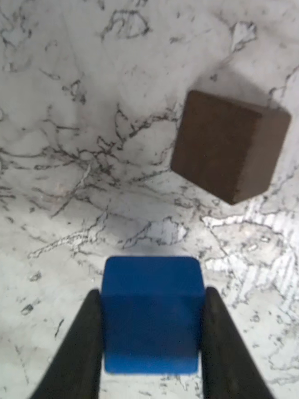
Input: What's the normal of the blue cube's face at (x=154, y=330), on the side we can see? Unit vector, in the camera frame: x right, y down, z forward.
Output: [0.00, 0.34, -0.94]
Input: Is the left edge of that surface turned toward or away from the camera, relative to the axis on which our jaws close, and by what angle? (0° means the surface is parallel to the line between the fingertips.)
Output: Away from the camera by 1°.
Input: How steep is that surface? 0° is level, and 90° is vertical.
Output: 7°.
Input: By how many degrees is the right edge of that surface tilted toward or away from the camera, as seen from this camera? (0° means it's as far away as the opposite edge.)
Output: Away from the camera by 1°.
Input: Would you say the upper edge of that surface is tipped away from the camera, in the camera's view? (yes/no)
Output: No.
